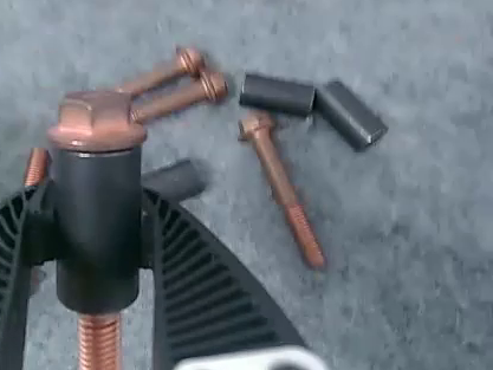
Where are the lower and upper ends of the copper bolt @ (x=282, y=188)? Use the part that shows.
(x=319, y=268) and (x=248, y=114)
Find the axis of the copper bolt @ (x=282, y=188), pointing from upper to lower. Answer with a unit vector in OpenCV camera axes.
(0.37, 0.91, -0.19)
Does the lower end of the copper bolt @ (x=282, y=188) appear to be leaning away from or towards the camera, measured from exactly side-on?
Towards.
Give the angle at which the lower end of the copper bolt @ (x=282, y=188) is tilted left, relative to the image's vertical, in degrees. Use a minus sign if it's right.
-25
